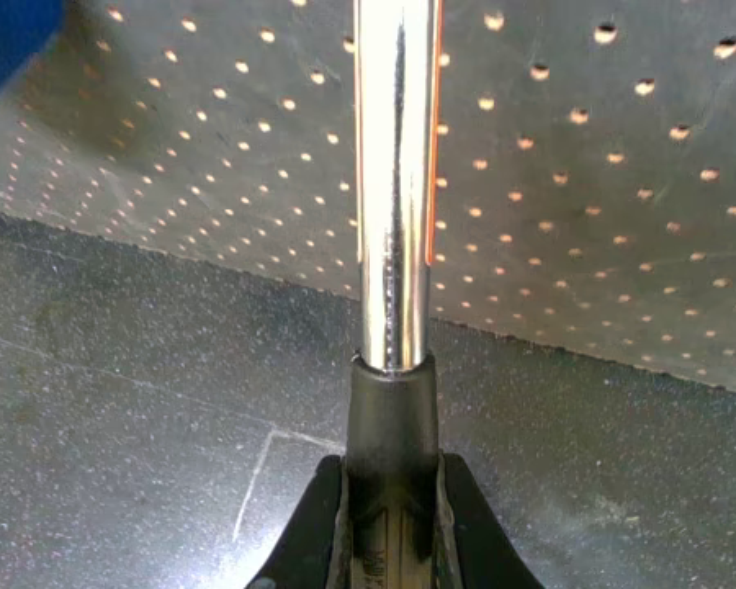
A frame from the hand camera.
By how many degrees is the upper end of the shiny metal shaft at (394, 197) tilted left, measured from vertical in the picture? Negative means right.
0
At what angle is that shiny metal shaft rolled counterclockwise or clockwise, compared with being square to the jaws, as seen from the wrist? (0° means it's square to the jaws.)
1 deg counterclockwise
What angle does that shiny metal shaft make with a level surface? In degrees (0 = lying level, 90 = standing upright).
44 deg
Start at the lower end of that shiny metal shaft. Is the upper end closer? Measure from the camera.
yes
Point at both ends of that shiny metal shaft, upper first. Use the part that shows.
(395, 0) and (393, 372)
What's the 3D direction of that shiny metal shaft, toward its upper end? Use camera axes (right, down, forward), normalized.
[-0.02, -0.91, -0.42]
